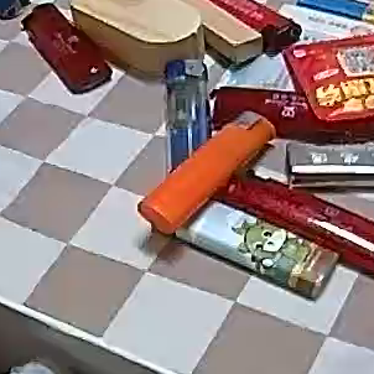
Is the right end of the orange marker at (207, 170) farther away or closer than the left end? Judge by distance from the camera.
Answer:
Farther away.
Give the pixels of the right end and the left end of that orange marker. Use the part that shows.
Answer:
(265, 117) and (150, 225)
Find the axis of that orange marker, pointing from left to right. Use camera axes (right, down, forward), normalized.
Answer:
[0.58, -0.55, 0.60]
